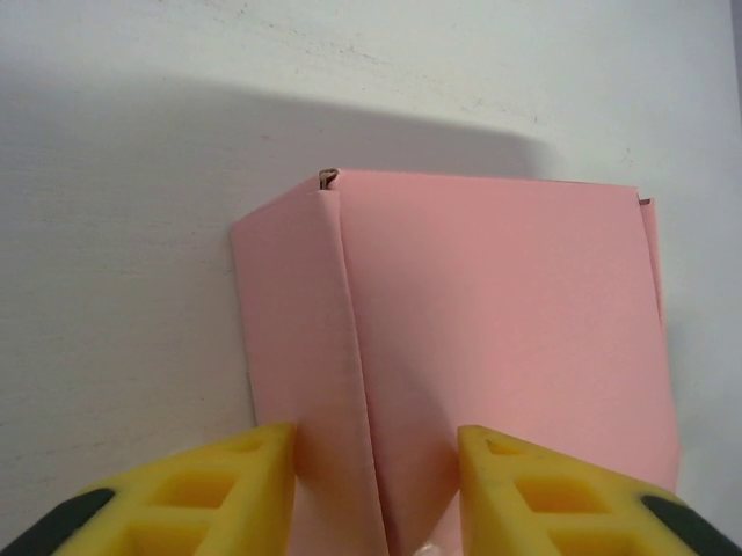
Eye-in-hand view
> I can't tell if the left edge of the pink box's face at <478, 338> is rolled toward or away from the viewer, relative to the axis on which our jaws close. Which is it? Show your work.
Normal (right, down, forward): [0.61, -0.11, -0.78]
Line between the fingertips: [1.00, 0.00, -0.01]
Result: Toward
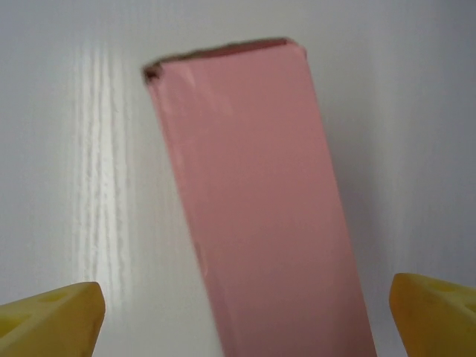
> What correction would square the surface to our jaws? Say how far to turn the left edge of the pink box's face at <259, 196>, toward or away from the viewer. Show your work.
Normal (right, down, forward): [0.07, 0.03, -1.00]
Line between the fingertips: [1.00, -0.01, -0.01]
Result: Turn it away from the viewer by 5 deg
